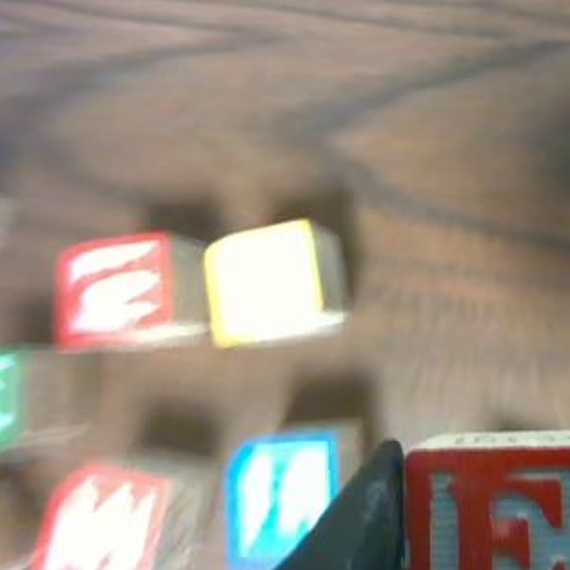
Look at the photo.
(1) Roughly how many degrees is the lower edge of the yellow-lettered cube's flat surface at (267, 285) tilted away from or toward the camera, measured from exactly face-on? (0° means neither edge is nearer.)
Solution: 5° toward.
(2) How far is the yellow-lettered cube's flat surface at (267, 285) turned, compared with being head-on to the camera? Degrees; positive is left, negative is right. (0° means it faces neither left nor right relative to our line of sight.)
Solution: 25
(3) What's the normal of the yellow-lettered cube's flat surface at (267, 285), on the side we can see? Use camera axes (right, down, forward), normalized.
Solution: x=-0.39, y=-0.09, z=-0.92
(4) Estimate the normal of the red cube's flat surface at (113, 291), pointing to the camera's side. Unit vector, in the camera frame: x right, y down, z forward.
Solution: x=-0.39, y=-0.10, z=-0.92
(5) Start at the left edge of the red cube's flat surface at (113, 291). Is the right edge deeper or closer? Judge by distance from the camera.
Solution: Closer.
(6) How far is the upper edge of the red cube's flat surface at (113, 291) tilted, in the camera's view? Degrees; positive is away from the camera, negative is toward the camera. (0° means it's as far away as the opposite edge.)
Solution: 7
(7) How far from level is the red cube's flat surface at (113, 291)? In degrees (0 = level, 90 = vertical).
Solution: 1°.
